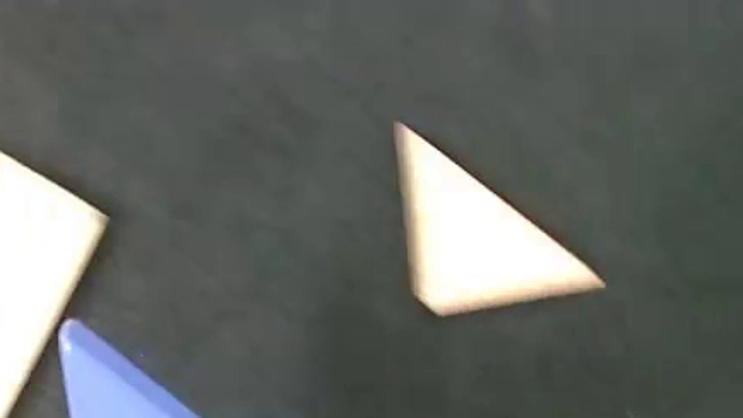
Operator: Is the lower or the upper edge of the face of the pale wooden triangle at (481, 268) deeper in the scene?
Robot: lower
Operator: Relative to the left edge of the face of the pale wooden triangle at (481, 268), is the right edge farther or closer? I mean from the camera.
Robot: farther
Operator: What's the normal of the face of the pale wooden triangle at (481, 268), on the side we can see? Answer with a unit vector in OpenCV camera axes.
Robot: [0.26, 0.21, -0.94]
